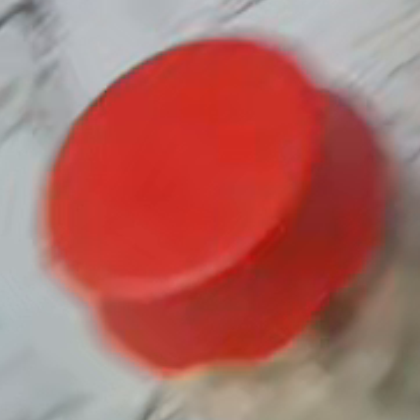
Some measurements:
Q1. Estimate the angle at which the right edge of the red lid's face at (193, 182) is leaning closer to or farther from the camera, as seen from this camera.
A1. 31 deg closer to the camera

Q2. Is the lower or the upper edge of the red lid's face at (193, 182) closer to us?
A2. the lower edge

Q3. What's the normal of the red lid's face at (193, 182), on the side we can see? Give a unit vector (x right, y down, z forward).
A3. [-0.46, -0.42, -0.78]

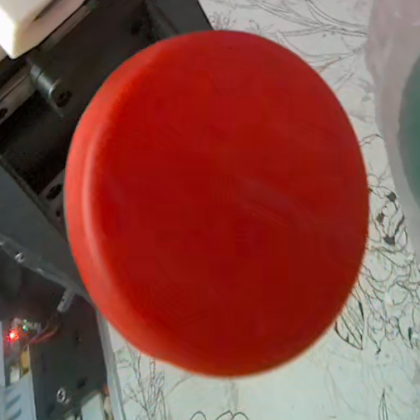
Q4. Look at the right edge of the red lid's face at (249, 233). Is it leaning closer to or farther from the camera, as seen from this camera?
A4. farther from the camera

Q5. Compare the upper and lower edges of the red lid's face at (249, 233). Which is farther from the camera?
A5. the lower edge

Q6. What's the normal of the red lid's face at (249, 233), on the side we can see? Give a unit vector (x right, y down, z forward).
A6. [0.34, 0.21, -0.92]

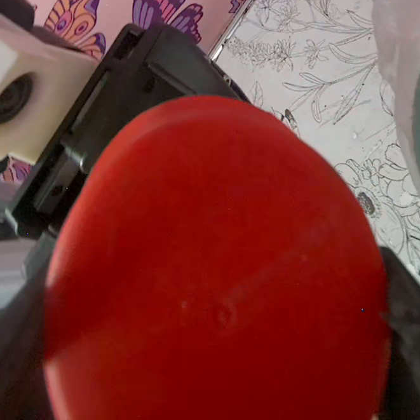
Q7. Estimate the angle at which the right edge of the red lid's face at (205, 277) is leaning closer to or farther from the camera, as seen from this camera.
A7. 3 deg farther from the camera

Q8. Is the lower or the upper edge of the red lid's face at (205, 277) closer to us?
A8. the upper edge

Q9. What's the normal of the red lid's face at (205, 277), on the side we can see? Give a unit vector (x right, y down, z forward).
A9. [0.06, 0.13, -0.99]

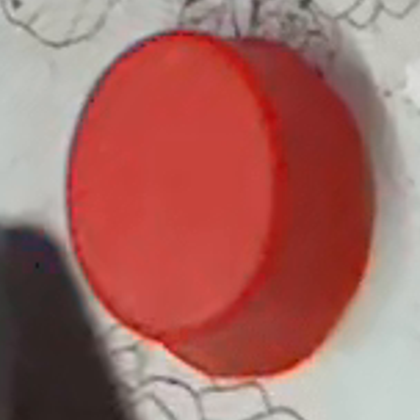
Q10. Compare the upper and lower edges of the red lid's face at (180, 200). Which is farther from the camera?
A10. the upper edge

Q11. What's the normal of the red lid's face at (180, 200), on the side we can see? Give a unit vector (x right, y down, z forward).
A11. [-0.56, -0.13, -0.82]

